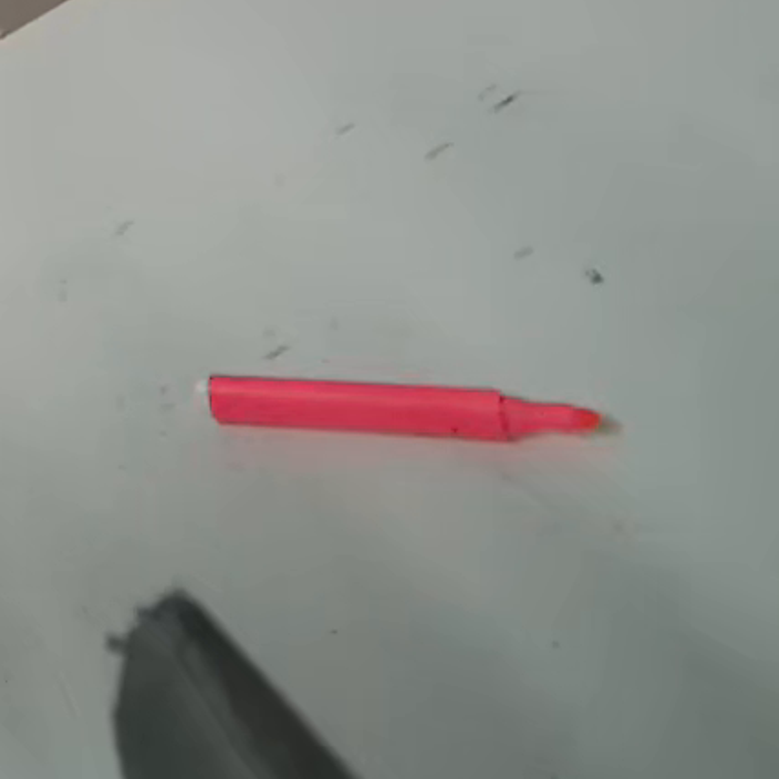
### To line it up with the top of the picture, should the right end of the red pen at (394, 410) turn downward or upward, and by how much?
Turn it 4° up

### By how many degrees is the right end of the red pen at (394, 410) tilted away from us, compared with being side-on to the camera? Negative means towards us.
-9

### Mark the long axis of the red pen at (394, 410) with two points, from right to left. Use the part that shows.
(605, 423) and (208, 398)

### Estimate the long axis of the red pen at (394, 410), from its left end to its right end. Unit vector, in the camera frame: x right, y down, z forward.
[0.99, -0.02, -0.15]

